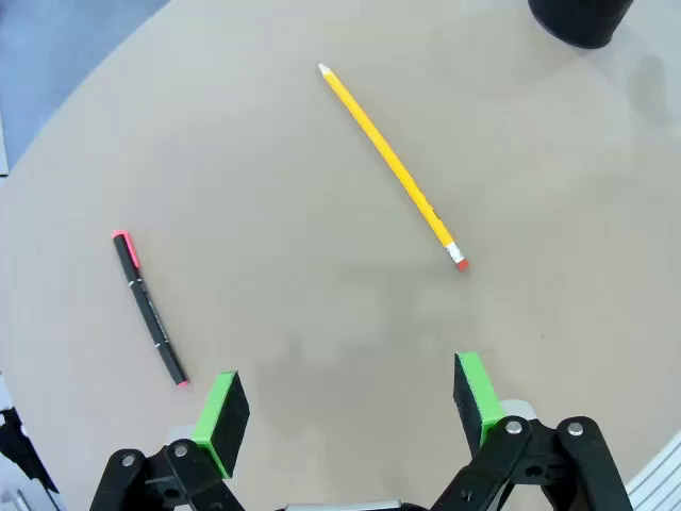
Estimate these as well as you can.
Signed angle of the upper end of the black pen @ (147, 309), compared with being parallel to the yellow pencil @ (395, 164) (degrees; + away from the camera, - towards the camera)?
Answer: -1
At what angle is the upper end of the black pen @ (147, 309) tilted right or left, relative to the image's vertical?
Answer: 23° left
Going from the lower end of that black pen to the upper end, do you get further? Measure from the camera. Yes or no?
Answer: Yes
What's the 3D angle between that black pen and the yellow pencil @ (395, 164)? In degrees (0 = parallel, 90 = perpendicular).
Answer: 1°
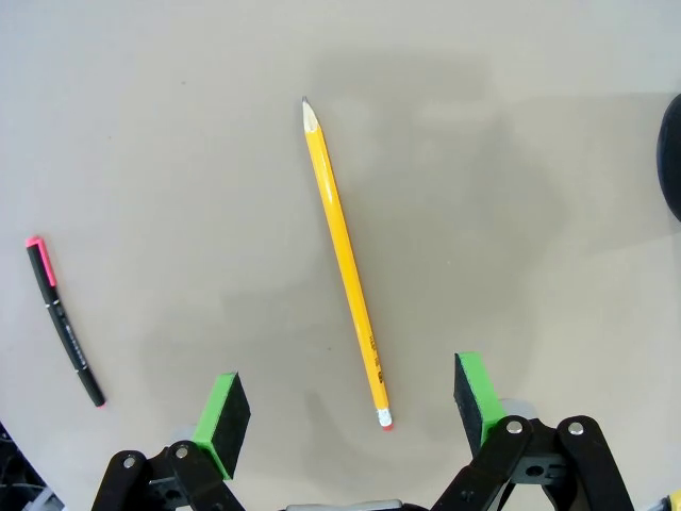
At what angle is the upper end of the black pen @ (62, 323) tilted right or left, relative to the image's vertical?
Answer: 22° left
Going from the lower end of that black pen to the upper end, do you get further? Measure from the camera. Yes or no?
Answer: No
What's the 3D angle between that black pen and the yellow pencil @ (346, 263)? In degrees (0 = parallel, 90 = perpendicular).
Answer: 2°
